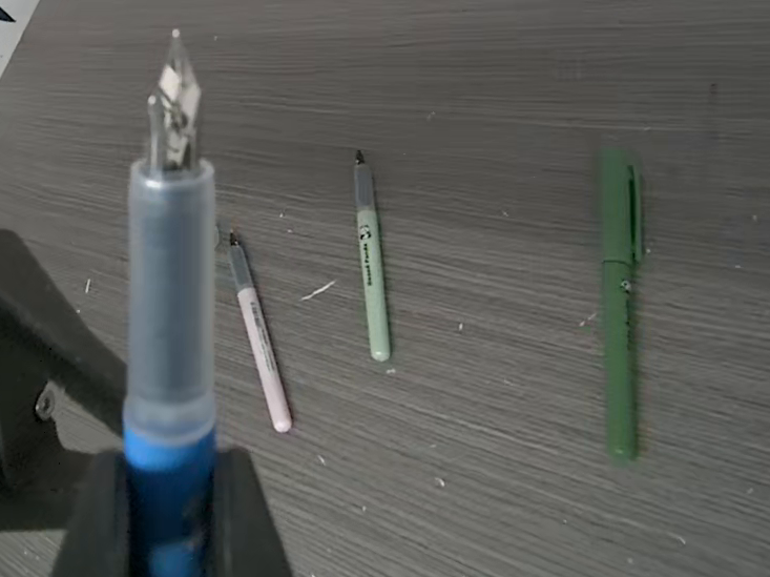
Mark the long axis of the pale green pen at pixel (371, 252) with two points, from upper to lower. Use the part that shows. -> (360, 150) and (382, 362)
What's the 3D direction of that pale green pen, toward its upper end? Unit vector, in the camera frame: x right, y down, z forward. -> x=-0.08, y=-0.92, z=0.37
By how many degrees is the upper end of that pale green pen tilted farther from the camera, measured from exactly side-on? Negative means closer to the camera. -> 25
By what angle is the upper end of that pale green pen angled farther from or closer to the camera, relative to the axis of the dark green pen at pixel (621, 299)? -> 6 degrees farther.
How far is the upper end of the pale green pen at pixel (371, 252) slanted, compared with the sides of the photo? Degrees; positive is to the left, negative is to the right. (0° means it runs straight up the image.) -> 6
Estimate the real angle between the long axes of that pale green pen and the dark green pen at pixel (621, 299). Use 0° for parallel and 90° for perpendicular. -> 16 degrees.
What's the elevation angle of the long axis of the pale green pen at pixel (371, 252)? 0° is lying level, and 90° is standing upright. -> 0 degrees.
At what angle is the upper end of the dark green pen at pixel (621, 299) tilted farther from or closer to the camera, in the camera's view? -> 19 degrees farther.
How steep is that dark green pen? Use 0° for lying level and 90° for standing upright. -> 1 degree.
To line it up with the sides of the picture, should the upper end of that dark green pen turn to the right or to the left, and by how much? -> 0 degrees.
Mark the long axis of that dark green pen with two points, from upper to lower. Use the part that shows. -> (620, 151) and (621, 459)
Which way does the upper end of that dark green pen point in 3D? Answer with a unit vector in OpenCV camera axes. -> x=0.18, y=-0.94, z=0.28
